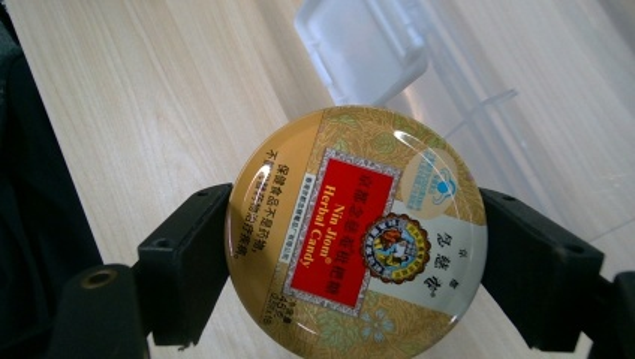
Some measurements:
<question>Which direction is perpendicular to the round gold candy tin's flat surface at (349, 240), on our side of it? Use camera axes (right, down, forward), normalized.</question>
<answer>[-0.04, -0.06, -1.00]</answer>
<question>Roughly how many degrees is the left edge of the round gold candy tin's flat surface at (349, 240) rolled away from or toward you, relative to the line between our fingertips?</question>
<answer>Away from me by 3°</answer>
